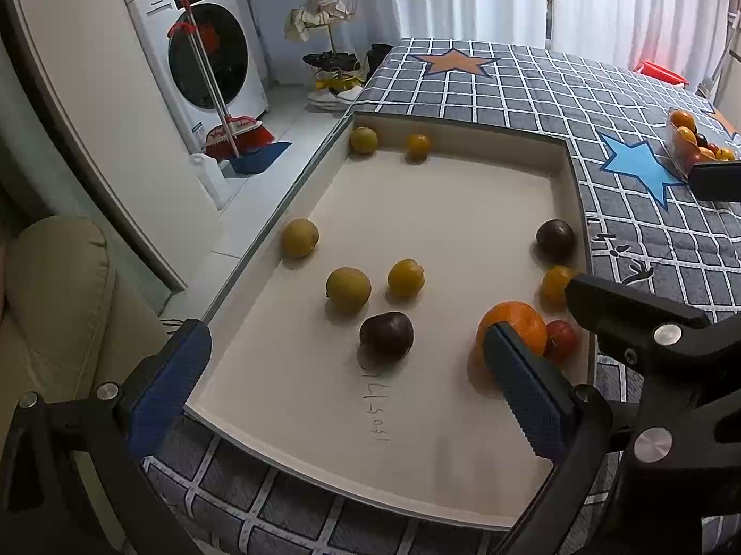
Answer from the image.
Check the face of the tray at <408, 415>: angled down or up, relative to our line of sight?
up
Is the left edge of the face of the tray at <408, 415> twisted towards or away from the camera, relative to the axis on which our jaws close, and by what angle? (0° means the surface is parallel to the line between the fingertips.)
away from the camera by 9 degrees
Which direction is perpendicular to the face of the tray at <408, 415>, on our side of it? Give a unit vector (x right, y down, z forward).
[-0.09, -0.57, -0.82]
